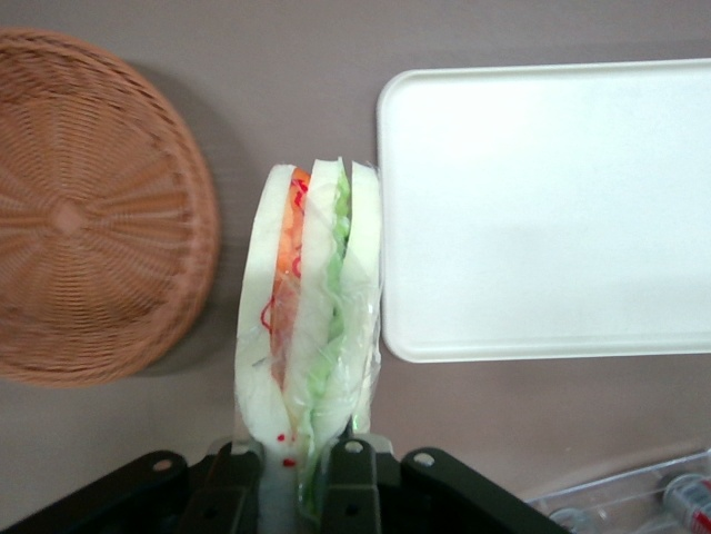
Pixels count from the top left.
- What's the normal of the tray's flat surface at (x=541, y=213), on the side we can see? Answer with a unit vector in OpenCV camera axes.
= (-0.02, 0.18, -0.98)
